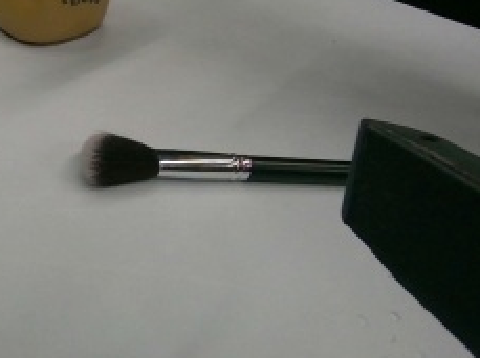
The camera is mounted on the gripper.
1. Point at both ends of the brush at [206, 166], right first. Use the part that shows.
[349, 174] and [82, 158]
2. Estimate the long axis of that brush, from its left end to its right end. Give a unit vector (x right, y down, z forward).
x=0.86, y=0.03, z=0.51
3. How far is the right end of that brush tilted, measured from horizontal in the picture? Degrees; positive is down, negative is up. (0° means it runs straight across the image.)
3
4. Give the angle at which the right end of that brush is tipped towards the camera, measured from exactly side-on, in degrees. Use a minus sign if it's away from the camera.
-29
